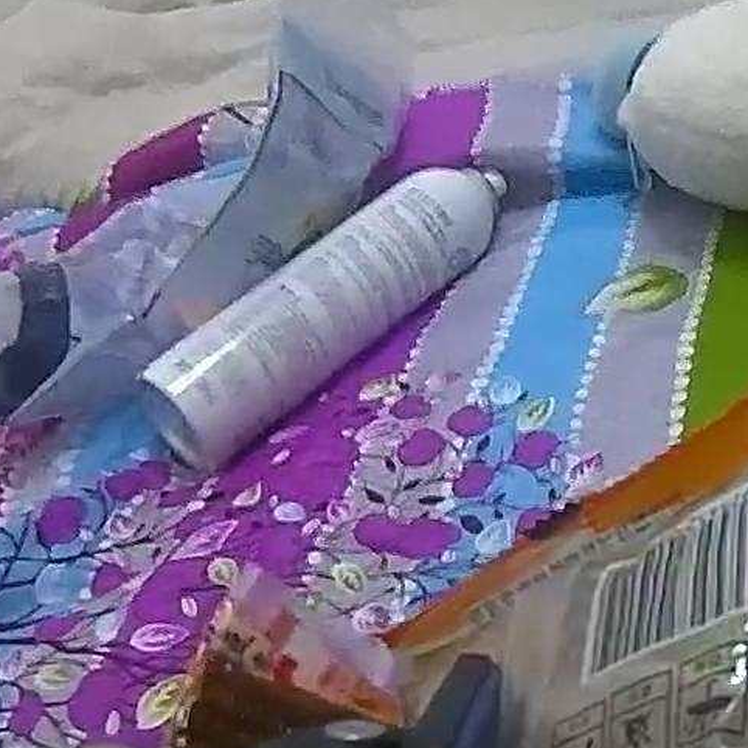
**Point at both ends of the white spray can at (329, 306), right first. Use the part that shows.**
(497, 175) and (166, 442)

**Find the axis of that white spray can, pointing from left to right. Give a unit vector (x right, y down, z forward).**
(0.68, -0.59, 0.43)

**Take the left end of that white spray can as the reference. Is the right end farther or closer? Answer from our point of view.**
farther

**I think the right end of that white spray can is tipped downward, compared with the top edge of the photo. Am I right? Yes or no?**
no

